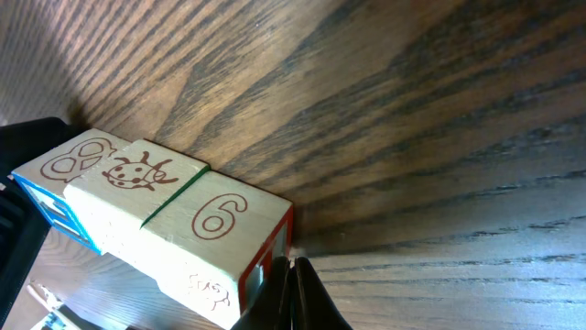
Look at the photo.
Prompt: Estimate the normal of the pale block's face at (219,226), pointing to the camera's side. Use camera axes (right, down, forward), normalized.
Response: x=0.08, y=-0.77, z=-0.63

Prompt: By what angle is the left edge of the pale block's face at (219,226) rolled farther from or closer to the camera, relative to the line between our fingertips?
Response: 4° closer to the camera

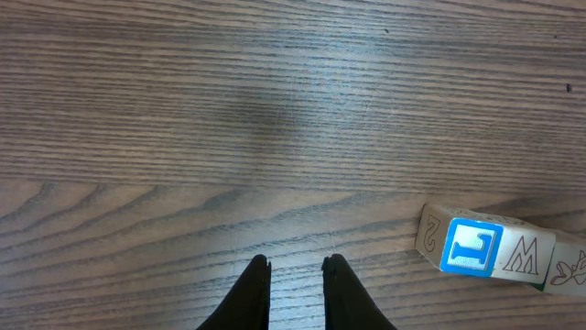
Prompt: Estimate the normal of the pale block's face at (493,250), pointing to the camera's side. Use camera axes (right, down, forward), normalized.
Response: x=0.04, y=0.12, z=-0.99

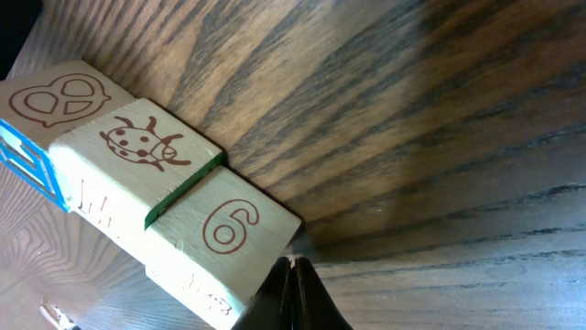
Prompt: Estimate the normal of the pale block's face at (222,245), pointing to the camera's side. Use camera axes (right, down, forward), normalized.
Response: x=0.29, y=-0.59, z=-0.75

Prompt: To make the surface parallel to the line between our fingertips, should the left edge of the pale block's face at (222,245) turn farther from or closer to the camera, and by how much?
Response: Turn it 16° farther from the camera

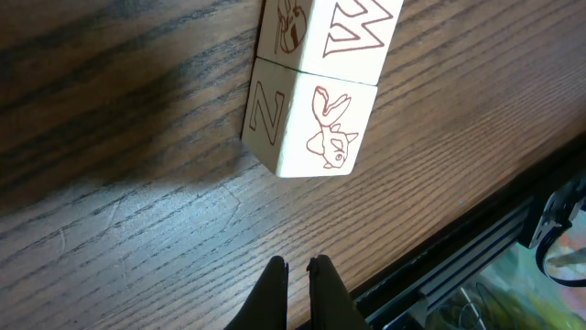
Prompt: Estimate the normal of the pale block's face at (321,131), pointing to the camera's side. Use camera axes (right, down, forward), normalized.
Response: x=0.47, y=0.41, z=-0.78

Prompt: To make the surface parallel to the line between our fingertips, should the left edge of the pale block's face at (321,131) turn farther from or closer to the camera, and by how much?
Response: Turn it 29° farther from the camera

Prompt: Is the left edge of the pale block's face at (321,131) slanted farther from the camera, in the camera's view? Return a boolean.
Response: False

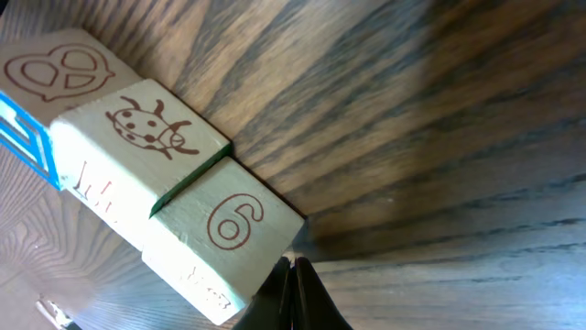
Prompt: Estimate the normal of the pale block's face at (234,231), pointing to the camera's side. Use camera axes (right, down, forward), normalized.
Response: x=0.39, y=-0.47, z=-0.79

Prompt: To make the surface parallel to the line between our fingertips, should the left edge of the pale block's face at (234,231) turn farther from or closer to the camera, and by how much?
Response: Turn it 23° farther from the camera

